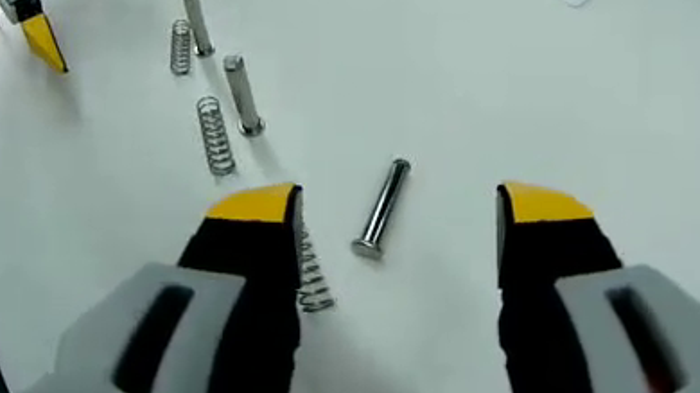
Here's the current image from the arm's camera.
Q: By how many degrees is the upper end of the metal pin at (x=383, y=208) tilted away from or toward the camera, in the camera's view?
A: Away by 28°
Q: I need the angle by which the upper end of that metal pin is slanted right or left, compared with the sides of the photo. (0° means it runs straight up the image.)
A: Right by 22°
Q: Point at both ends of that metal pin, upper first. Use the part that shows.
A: (x=403, y=159) and (x=363, y=256)
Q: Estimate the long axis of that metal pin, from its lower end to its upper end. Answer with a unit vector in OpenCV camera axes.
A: [0.38, -0.80, 0.46]
